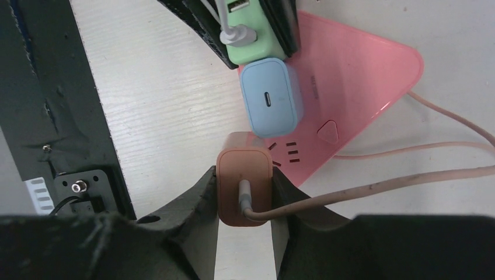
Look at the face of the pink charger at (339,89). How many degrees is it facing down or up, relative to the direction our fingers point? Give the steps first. Normal (right, down, forward): x=-0.22, y=0.23, z=-0.95
Fingers: x=0.00, y=-0.77, z=0.64
Result: up by 36 deg
